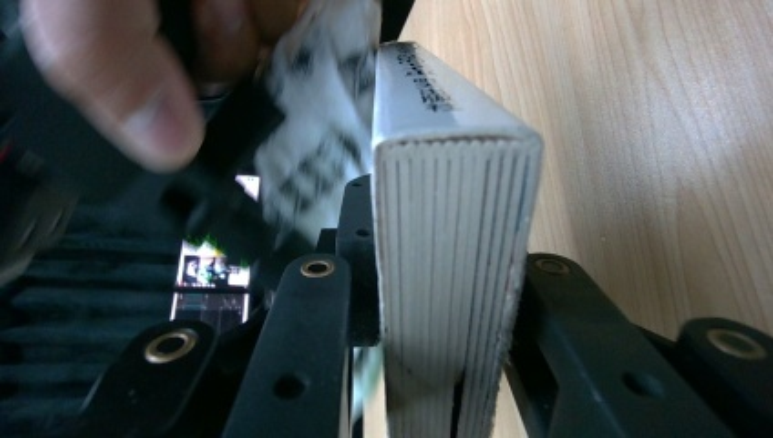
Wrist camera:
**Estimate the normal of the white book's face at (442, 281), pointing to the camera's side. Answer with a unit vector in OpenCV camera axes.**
(-0.01, 0.45, -0.89)

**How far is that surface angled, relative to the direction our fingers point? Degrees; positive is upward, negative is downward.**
-9

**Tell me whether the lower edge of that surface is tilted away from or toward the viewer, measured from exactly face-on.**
Away.

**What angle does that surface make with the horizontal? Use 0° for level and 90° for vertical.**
76 deg.

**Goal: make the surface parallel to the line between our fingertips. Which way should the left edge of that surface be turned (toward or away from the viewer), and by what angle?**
Turn it toward the viewer by 1 deg.

